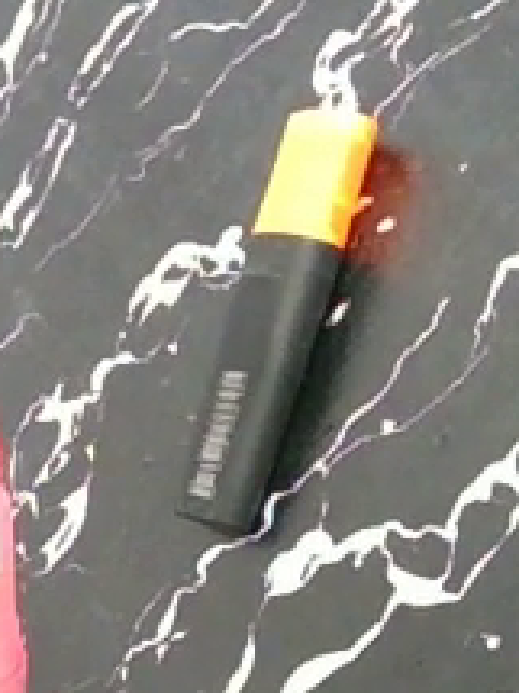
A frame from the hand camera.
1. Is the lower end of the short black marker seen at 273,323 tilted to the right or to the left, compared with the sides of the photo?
Left
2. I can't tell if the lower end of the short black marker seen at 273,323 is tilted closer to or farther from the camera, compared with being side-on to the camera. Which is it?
Closer
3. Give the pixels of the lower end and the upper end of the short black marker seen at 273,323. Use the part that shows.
209,526 and 342,108
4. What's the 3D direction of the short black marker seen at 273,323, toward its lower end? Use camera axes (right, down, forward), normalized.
(-0.29, 0.94, -0.16)
